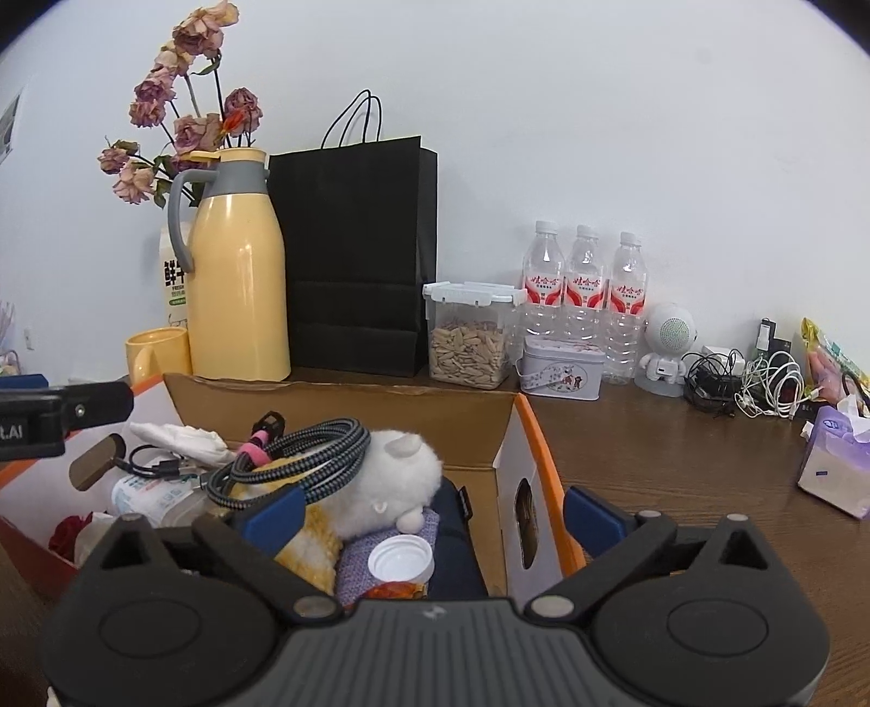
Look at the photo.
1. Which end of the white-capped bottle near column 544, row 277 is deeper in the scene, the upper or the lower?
The upper end.
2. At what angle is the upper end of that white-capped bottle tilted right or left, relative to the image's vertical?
Right by 2°.
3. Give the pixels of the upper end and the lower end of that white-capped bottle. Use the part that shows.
column 545, row 220 and column 541, row 334
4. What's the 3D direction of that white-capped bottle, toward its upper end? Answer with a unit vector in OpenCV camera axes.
x=0.08, y=-0.99, z=0.07
